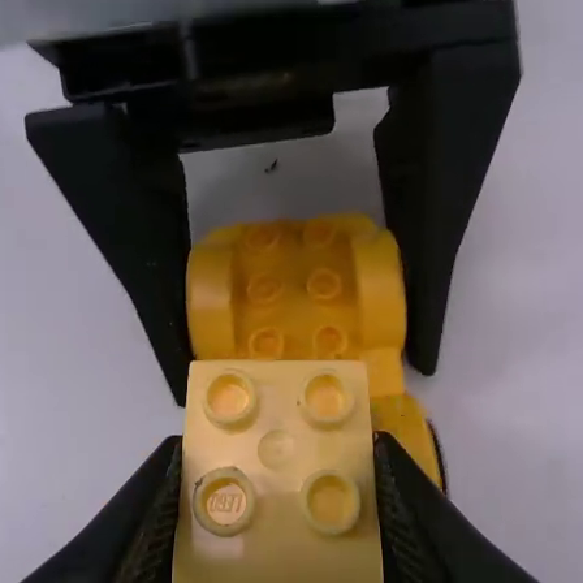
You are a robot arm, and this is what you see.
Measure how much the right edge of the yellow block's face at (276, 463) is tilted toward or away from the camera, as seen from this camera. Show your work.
Normal (right, down, forward): [0.00, -0.47, -0.88]
Result: Toward the camera by 1 degree.
